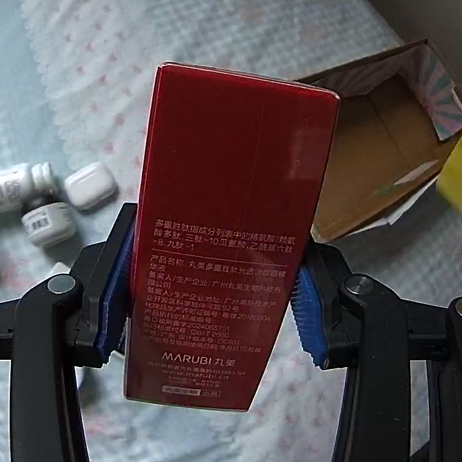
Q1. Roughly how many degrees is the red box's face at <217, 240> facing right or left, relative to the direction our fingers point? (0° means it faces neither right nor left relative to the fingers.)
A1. Right by 2°

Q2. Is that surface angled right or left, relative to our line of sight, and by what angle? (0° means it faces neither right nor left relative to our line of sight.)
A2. Right by 4°

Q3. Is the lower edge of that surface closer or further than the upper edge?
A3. Further

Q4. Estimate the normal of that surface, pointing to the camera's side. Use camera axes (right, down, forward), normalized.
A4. [0.10, 0.39, -0.92]

